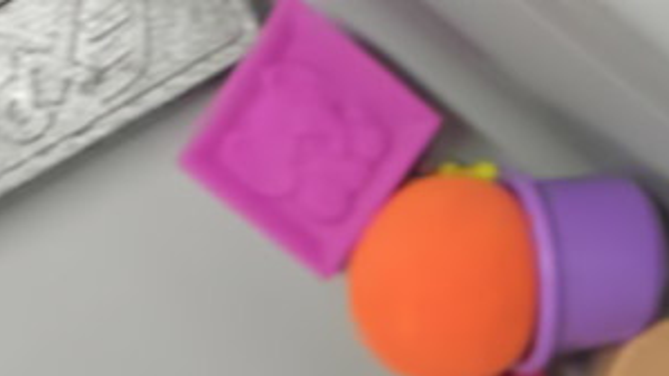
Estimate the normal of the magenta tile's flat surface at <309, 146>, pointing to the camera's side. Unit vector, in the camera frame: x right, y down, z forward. [0.06, -0.08, -0.99]
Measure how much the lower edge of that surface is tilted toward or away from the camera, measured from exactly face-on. Toward by 7°.
